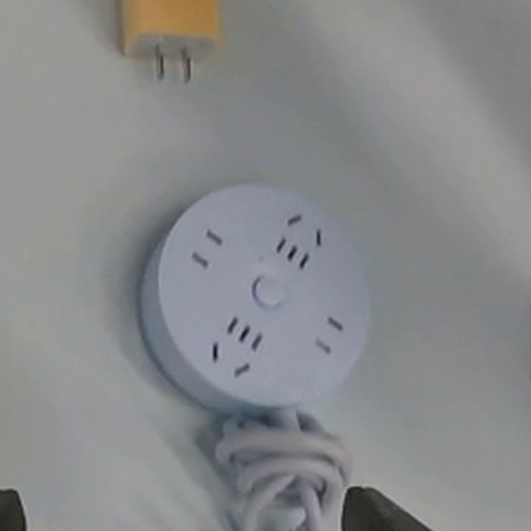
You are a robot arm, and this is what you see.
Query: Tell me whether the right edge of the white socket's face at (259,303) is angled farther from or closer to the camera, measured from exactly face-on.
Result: farther from the camera
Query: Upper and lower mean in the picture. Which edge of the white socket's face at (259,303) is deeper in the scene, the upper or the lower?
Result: the upper edge
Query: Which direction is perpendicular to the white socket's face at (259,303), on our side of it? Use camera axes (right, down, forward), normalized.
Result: [0.36, -0.32, -0.88]
